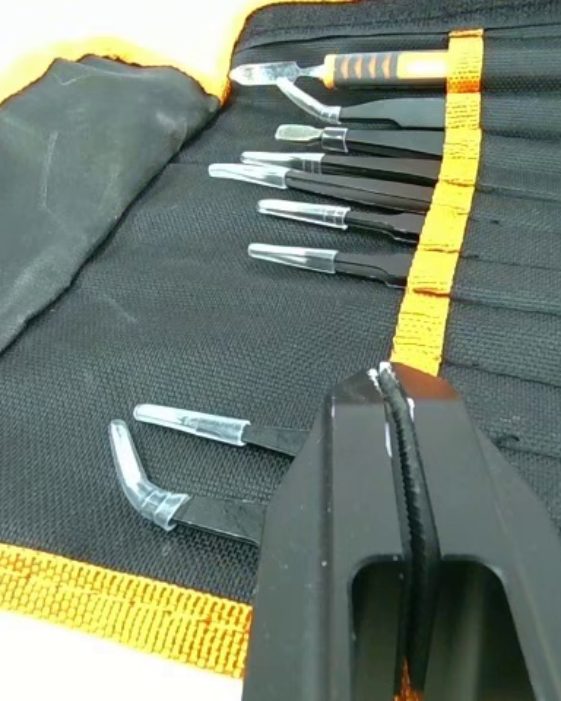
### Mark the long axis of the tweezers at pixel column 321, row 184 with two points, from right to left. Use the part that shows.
column 430, row 202 and column 209, row 166

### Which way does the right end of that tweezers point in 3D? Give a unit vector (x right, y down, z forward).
x=0.90, y=0.23, z=-0.36

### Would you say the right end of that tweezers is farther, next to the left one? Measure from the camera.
No

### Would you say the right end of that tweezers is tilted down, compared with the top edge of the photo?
Yes

